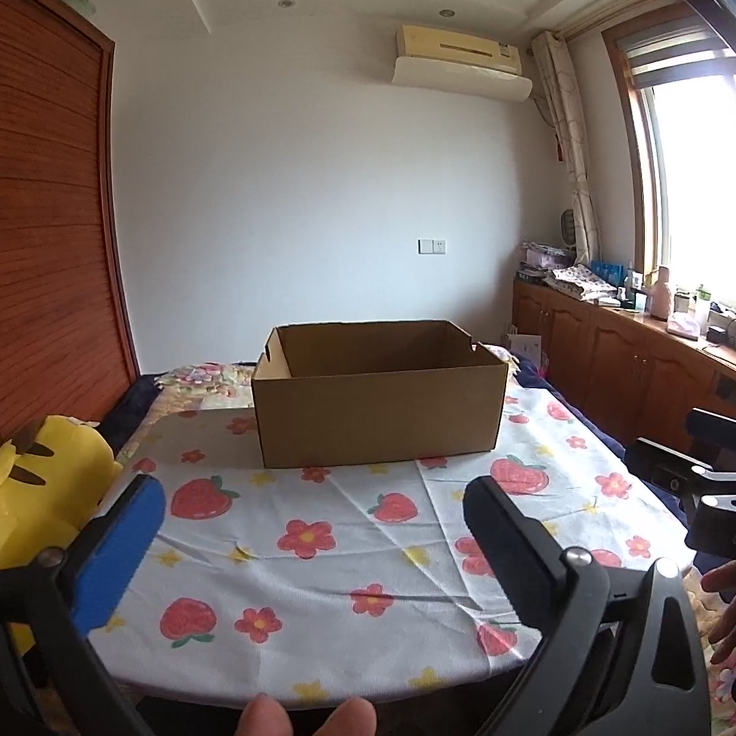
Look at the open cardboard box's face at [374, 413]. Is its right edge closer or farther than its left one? Farther
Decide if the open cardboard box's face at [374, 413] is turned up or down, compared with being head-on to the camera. Down
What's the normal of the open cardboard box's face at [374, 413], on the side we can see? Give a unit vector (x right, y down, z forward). (0.14, 0.38, -0.91)
